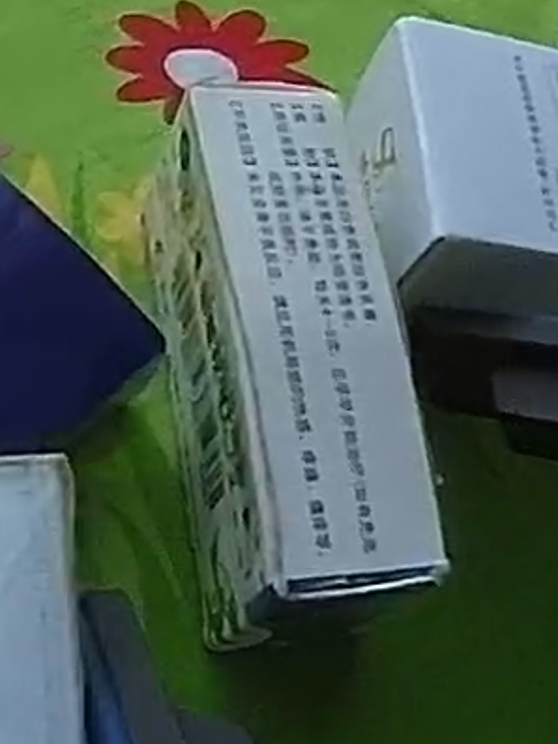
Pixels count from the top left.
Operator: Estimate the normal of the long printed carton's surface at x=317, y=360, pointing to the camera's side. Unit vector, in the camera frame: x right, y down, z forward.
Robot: (0.34, -0.41, -0.85)
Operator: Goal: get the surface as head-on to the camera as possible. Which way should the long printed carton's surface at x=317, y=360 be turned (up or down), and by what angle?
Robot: turn it 27 deg down
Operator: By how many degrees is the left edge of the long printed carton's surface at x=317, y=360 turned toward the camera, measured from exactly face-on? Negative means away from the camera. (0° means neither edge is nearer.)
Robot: 24
